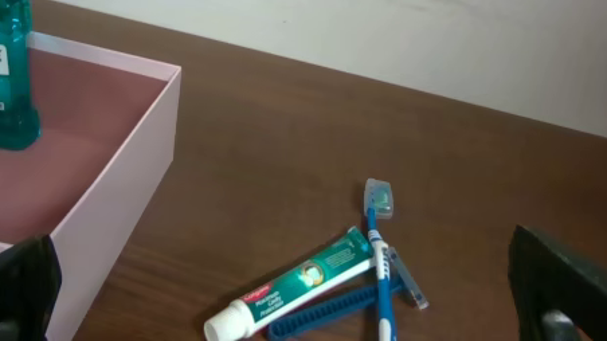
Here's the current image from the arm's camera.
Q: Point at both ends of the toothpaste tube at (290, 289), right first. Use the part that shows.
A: (370, 247) and (204, 334)
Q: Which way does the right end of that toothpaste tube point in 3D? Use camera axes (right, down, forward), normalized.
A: [0.71, -0.21, 0.68]
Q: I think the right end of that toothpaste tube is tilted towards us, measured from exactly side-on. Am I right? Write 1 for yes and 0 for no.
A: 0
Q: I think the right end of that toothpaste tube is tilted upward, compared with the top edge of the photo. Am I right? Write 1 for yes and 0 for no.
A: 1
